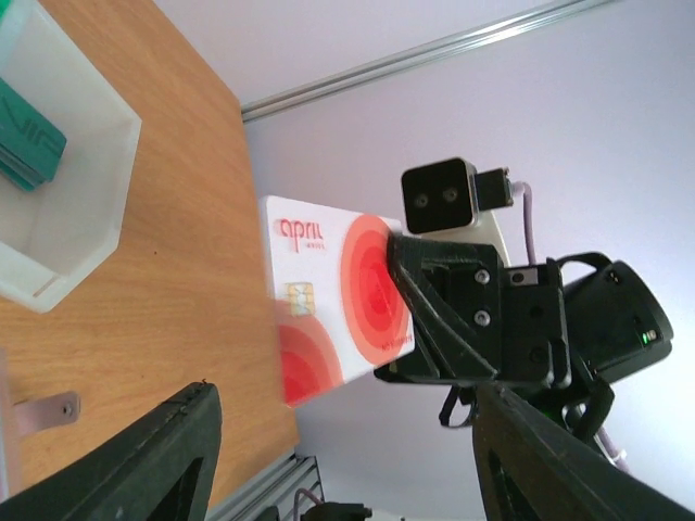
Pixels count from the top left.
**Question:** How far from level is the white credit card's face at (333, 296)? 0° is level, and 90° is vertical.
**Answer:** 21°

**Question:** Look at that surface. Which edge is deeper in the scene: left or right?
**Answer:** The right edge

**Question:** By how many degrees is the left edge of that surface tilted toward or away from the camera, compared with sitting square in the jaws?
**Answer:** 59° toward the camera

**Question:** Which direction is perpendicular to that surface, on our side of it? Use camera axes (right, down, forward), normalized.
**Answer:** (0.86, -0.12, -0.50)

